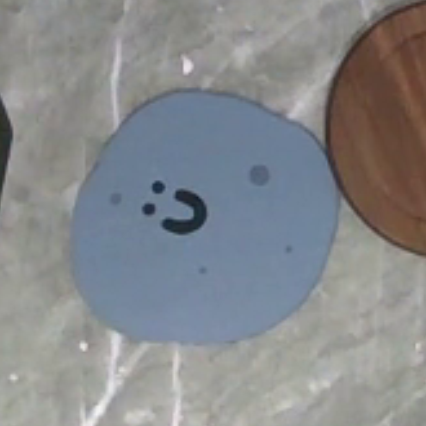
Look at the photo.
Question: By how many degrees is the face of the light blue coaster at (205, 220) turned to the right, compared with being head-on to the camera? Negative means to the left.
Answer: 7

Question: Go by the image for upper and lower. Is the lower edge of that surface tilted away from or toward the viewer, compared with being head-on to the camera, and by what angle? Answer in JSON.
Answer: {"direction": "away", "degrees": 6}

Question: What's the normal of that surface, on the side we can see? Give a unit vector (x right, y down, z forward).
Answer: (0.12, 0.09, -0.99)

